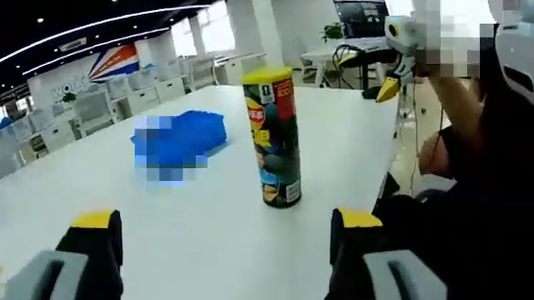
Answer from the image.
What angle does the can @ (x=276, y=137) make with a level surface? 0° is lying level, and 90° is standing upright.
89 degrees
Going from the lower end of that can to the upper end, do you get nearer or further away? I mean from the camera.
nearer
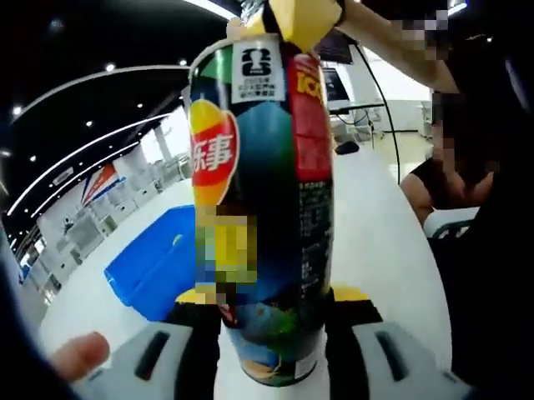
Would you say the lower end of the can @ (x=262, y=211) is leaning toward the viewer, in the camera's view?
no
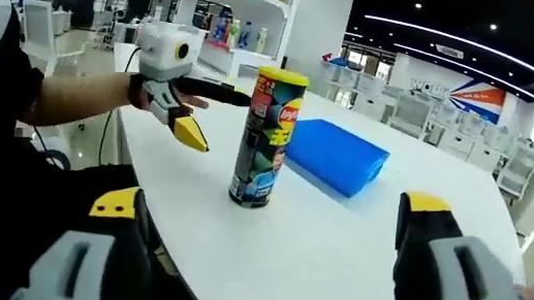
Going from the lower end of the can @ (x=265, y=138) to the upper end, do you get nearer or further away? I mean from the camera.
nearer
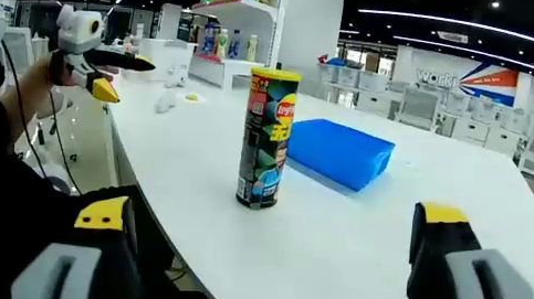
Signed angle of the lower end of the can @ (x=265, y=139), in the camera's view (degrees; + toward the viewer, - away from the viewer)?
-23
